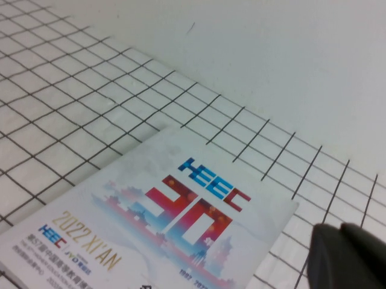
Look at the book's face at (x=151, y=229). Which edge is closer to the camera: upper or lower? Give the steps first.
Normal (right, down, forward): [0.25, -0.73, -0.64]
Result: lower
